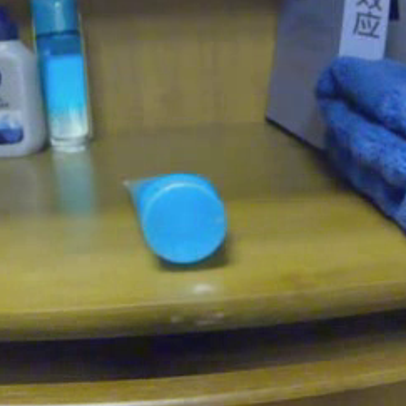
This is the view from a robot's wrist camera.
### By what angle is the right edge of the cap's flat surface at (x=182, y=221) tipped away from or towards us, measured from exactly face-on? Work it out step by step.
Normal (right, down, forward): (0.11, 0.15, -0.98)
Result: away by 4 deg

